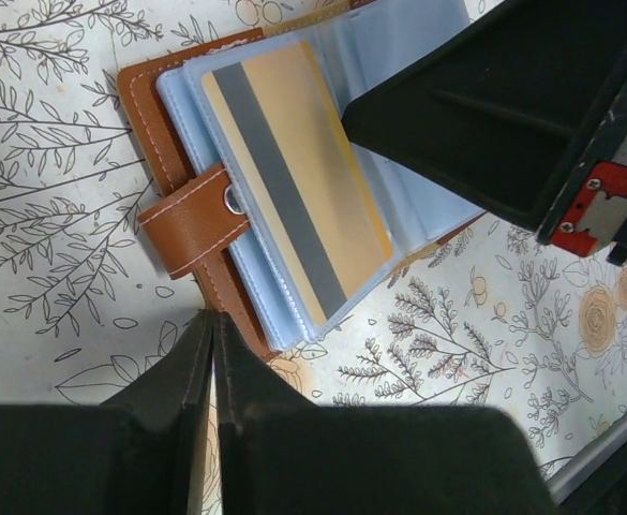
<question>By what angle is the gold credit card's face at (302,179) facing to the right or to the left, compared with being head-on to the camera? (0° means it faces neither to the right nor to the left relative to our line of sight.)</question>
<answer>44 deg to the right</answer>
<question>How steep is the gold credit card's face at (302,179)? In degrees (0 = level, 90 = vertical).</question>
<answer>9 deg</answer>
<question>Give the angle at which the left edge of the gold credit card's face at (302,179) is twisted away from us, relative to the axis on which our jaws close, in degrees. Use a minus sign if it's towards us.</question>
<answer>-33</answer>
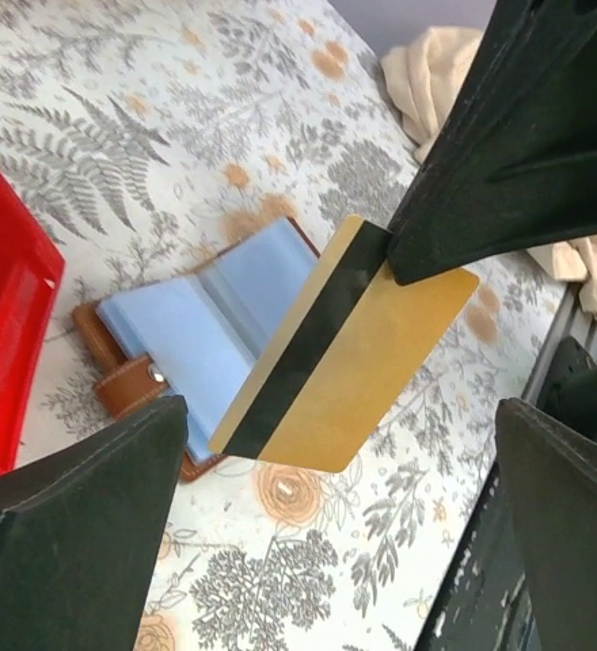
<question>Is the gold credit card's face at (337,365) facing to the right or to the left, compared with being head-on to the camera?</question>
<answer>to the right</answer>
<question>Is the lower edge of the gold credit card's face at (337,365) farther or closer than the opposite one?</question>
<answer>farther</answer>
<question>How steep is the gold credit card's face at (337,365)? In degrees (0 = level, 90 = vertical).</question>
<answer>62 deg</answer>
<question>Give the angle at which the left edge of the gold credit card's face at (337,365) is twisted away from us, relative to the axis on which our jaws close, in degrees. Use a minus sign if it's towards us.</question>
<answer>-19</answer>
